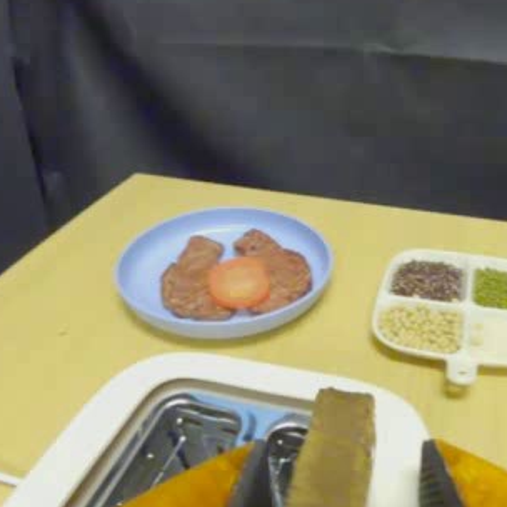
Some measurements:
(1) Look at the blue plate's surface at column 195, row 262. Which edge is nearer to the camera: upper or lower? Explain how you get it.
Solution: Normal (right, down, forward): x=-0.07, y=-0.82, z=-0.57
Result: The lower edge.
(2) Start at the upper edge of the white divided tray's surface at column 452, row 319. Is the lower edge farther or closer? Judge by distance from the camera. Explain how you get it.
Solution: Normal (right, down, forward): x=-0.03, y=-0.84, z=-0.54
Result: Closer.
